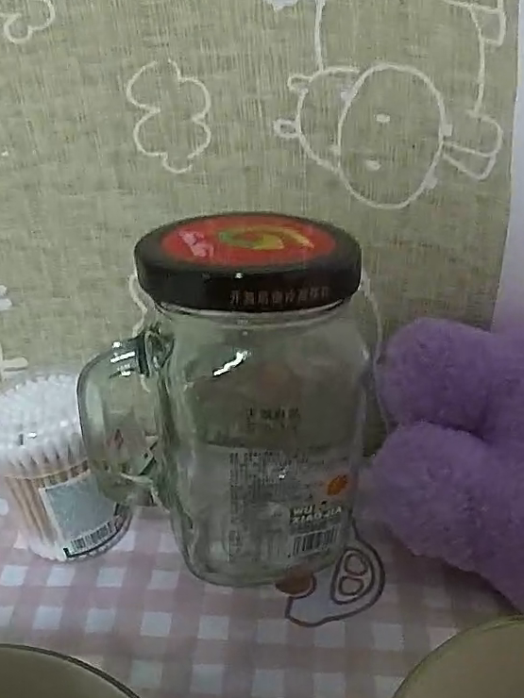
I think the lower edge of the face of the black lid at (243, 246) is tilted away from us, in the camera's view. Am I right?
nope
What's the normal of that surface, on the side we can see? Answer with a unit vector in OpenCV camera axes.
x=-0.01, y=-0.86, z=-0.52
